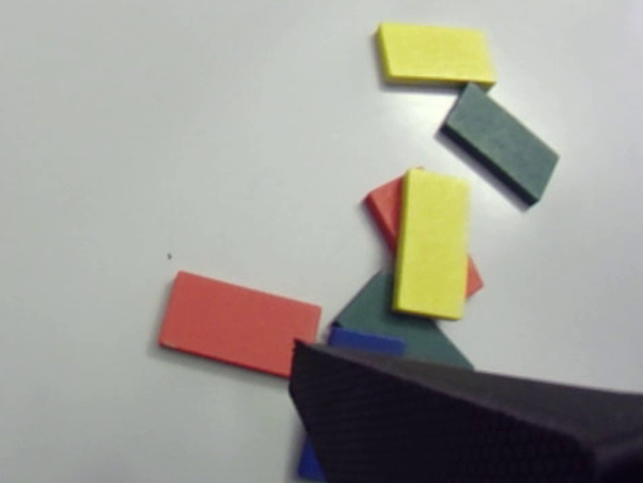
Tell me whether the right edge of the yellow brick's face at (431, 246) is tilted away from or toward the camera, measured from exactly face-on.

Away.

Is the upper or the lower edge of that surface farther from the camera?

The upper edge.

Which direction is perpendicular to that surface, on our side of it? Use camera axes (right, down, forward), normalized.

x=0.25, y=-0.22, z=-0.94

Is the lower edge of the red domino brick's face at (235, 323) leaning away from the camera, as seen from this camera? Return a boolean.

False

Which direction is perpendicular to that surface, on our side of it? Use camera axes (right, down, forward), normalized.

x=0.24, y=-0.27, z=-0.93

